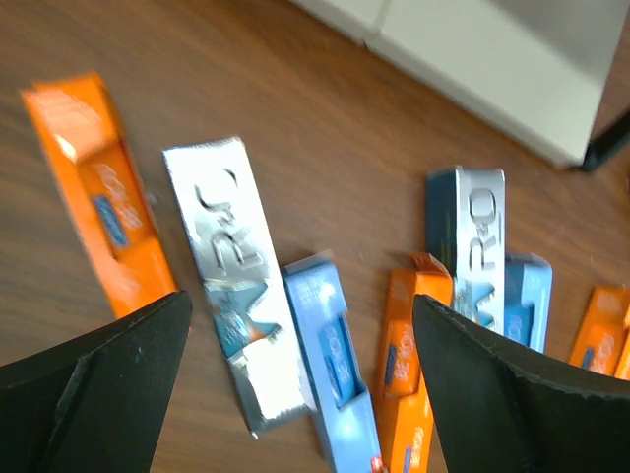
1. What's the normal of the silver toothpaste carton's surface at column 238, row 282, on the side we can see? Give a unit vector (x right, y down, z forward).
(0.29, 0.06, -0.95)
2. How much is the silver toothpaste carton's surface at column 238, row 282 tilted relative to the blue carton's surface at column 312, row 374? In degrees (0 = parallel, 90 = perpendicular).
1 deg
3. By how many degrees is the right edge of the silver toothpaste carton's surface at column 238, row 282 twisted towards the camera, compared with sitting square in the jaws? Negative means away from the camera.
-17
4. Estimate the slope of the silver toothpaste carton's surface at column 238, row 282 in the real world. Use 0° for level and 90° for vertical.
2 deg
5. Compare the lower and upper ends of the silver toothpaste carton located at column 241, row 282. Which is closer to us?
upper
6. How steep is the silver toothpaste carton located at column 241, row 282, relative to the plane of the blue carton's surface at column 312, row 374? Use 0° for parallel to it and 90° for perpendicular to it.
1 deg
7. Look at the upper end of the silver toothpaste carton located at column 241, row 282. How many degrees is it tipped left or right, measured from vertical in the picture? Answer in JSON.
{"direction": "left", "degrees": 15}
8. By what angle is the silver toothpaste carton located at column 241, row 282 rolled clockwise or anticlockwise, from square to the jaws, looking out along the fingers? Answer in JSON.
{"direction": "anticlockwise", "degrees": 17}
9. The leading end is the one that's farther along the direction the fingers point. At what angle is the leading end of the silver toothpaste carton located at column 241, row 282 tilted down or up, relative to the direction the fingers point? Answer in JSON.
{"direction": "up", "degrees": 50}
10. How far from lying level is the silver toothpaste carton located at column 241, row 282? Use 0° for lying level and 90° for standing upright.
1 deg
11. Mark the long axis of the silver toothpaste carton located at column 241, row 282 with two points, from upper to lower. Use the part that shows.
column 203, row 141 and column 280, row 427
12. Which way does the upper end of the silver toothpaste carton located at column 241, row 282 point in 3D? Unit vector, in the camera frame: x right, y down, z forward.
(-0.23, -0.96, -0.14)
